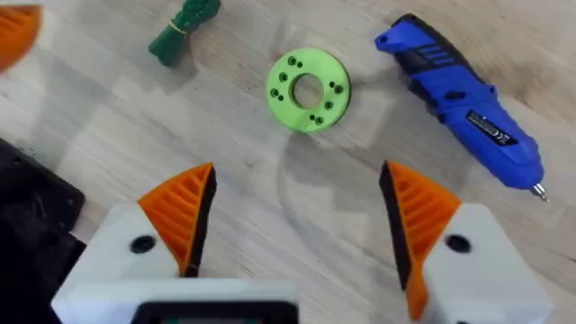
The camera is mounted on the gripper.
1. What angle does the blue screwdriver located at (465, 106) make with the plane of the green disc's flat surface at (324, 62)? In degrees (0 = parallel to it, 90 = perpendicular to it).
2°
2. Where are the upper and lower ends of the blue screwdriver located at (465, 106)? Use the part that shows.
(394, 22) and (545, 201)
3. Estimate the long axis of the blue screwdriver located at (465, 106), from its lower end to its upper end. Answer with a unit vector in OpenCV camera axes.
x=-0.64, y=-0.77, z=0.02
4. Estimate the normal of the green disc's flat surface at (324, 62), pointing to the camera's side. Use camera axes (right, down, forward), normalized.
x=-0.22, y=0.20, z=-0.95
